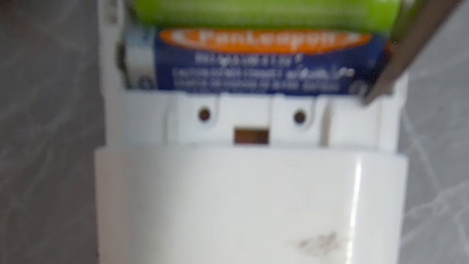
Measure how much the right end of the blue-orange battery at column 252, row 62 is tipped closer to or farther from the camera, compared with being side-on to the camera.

1 deg closer.

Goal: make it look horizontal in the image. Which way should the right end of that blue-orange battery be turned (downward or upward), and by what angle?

Turn it 2 deg up.

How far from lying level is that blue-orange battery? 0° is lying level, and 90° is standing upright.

7 deg.

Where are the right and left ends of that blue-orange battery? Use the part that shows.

column 381, row 67 and column 124, row 58

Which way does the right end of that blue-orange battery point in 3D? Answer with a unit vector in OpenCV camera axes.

[1.00, 0.03, -0.05]

